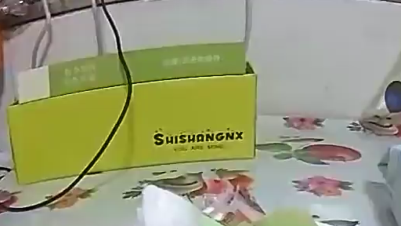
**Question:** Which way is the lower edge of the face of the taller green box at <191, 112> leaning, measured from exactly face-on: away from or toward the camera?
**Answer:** Away.

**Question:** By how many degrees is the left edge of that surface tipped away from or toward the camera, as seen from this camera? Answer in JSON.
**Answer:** {"direction": "away", "degrees": 2}

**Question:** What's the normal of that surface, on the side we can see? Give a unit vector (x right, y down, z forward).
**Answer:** (-0.02, 0.20, -0.98)

